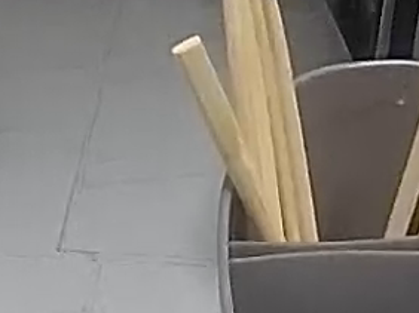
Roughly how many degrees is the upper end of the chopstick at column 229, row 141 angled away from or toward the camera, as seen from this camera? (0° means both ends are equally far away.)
toward by 35°
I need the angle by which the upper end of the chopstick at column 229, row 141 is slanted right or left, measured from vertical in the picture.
left by 24°
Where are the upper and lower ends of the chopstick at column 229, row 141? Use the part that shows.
column 183, row 40 and column 274, row 243
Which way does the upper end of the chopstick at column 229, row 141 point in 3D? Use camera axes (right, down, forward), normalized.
(-0.35, -0.75, -0.56)
